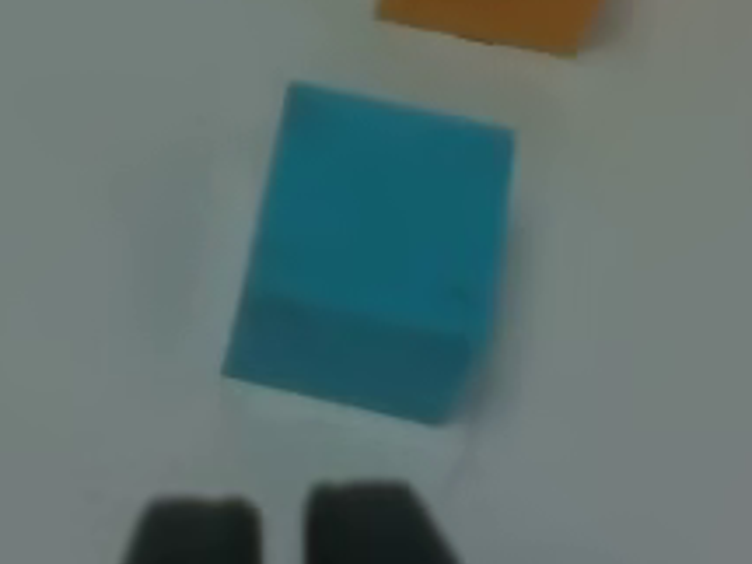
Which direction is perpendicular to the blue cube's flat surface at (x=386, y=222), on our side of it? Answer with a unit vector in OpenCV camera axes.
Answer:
x=0.19, y=-0.35, z=-0.92
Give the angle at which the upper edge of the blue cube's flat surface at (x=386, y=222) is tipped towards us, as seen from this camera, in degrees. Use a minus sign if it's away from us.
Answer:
-23
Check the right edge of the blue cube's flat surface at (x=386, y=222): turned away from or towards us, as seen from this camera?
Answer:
away from us
